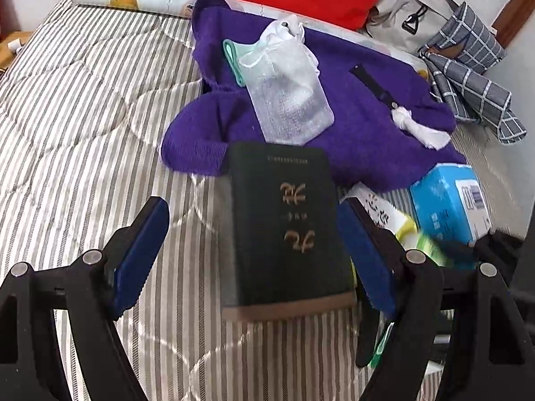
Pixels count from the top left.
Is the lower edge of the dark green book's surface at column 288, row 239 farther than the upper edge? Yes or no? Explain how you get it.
Normal (right, down, forward): (0.30, -0.36, -0.88)
Result: no
